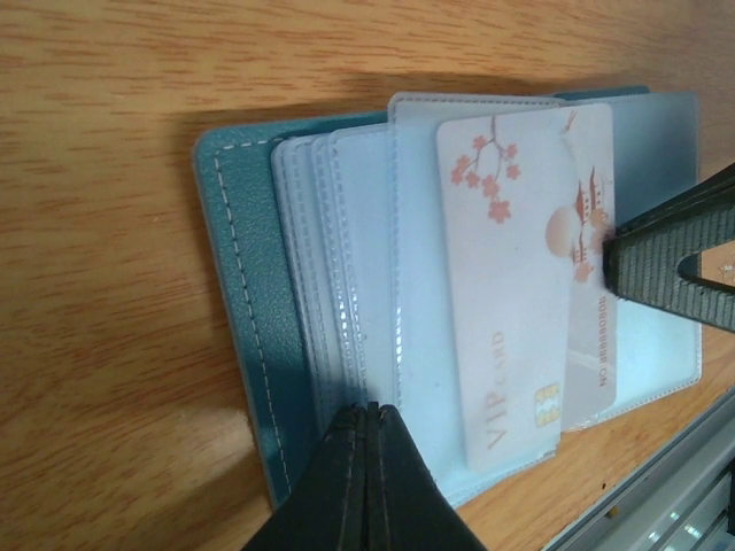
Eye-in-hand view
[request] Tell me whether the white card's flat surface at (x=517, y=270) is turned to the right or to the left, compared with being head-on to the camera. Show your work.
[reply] Normal (right, down, forward): (0.45, 0.17, -0.88)
Result: right
